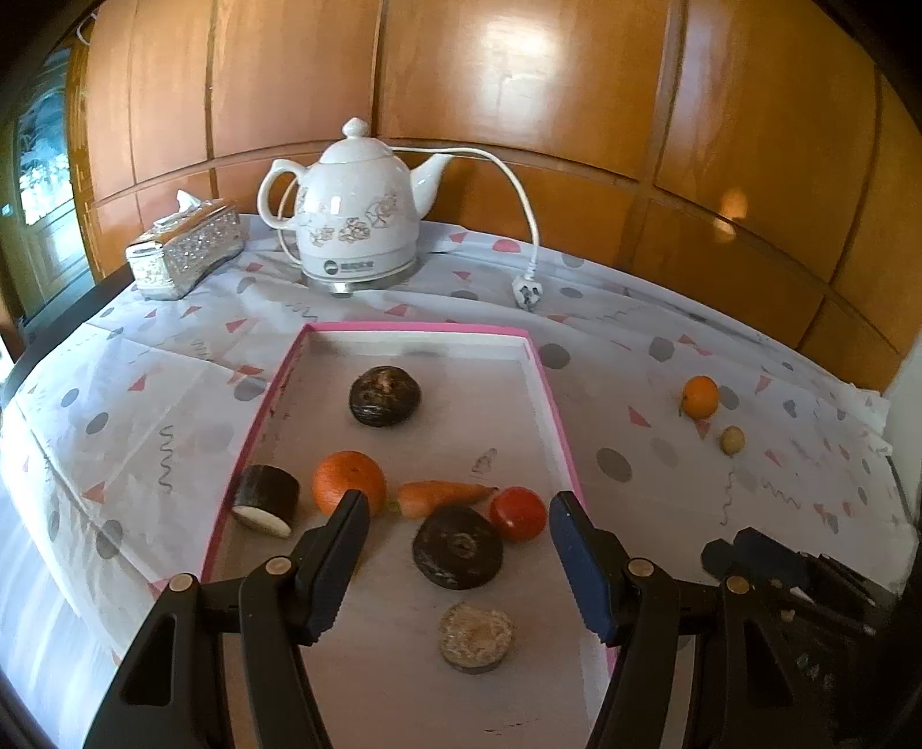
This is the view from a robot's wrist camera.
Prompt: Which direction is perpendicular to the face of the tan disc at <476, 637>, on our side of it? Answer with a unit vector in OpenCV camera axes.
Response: x=-0.02, y=-0.80, z=-0.59

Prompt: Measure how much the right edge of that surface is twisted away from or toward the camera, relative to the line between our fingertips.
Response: Toward by 2 deg.

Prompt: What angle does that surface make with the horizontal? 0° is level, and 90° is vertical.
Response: 7 deg.

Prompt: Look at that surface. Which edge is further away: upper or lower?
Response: Upper.

